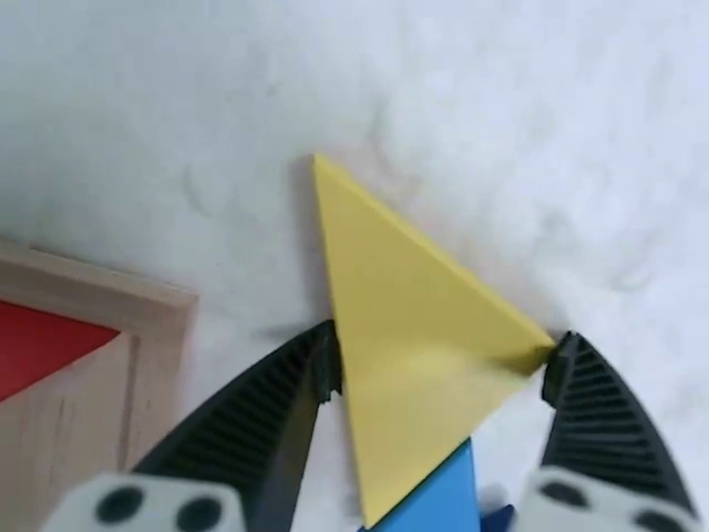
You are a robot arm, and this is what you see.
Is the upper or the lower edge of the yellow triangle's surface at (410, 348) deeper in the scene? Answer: lower
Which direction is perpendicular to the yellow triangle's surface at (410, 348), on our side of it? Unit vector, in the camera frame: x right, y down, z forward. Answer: [-0.06, 0.33, -0.94]
